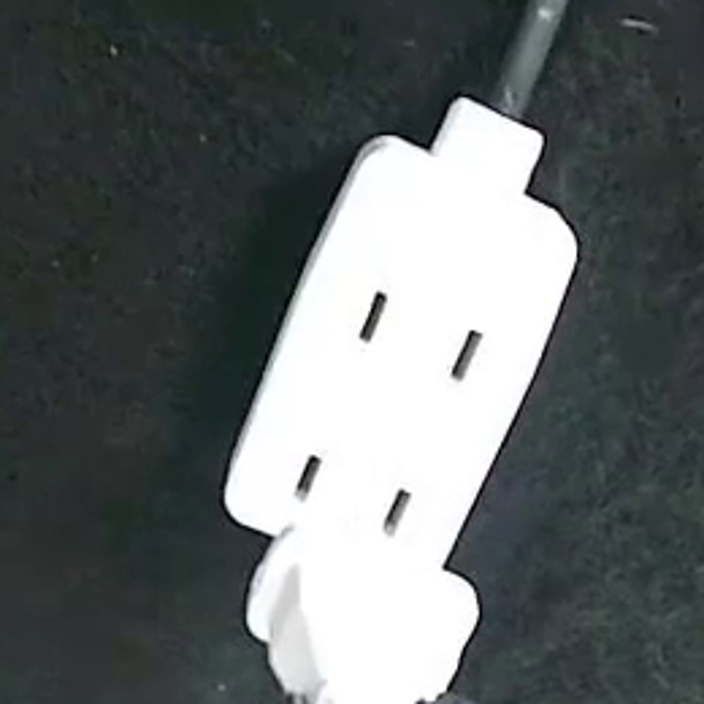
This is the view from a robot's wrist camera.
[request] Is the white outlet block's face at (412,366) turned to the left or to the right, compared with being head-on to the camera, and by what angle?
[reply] To the right by 3°.
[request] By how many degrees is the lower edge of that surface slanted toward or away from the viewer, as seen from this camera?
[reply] Away from the viewer by 11°.
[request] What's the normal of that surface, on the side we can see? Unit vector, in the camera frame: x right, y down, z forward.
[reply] [0.00, 0.18, -0.98]
